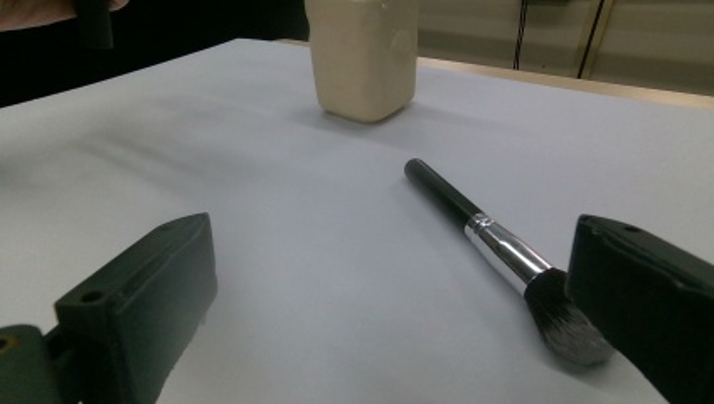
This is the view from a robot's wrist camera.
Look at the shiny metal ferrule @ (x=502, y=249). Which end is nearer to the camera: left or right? The right end
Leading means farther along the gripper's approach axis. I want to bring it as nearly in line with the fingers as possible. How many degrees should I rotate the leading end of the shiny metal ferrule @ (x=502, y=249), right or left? Turn it right by 21 deg
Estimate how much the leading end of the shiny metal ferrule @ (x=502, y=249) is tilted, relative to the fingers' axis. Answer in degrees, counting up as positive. 15
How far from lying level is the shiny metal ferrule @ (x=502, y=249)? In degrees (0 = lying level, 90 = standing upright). 3 deg
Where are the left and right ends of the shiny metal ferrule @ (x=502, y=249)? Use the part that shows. (x=470, y=219) and (x=536, y=280)
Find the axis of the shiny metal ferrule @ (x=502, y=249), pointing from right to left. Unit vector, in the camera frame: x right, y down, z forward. [-0.35, -0.51, 0.79]
